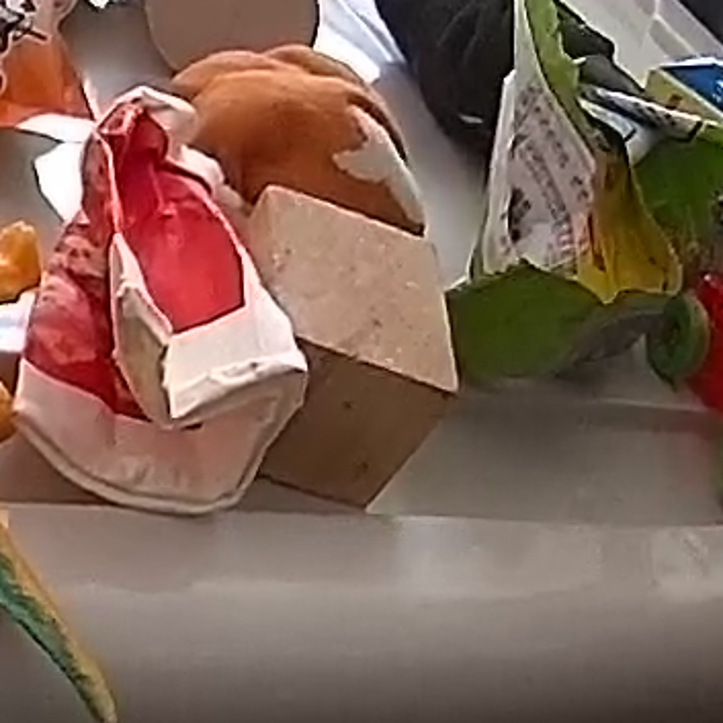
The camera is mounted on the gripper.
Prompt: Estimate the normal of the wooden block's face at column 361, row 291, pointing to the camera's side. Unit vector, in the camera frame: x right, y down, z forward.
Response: (0.46, -0.60, -0.65)

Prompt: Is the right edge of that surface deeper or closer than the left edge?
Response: deeper

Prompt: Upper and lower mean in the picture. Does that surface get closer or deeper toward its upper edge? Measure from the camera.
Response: deeper

